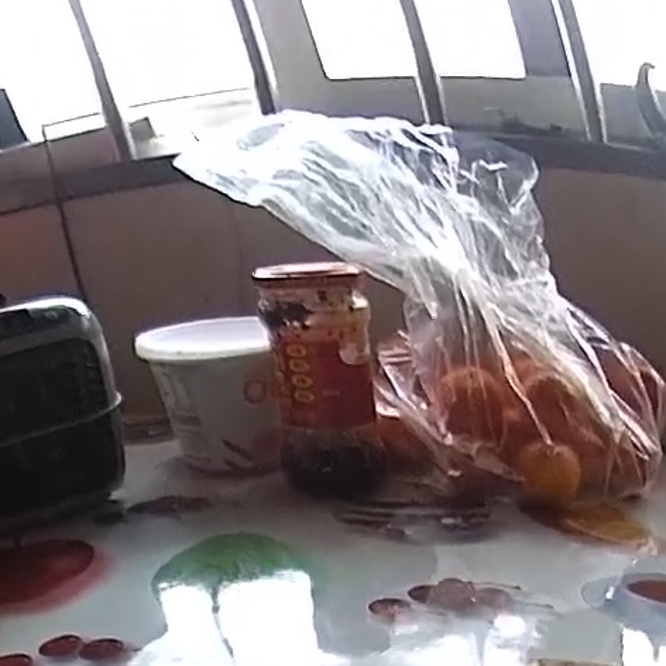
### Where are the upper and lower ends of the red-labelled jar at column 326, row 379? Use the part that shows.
column 309, row 263 and column 337, row 497

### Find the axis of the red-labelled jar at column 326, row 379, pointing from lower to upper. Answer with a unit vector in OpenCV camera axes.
[-0.08, -0.99, -0.15]

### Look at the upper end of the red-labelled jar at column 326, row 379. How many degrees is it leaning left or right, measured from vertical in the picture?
7 deg left.

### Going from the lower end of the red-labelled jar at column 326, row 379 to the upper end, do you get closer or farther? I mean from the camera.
Closer.

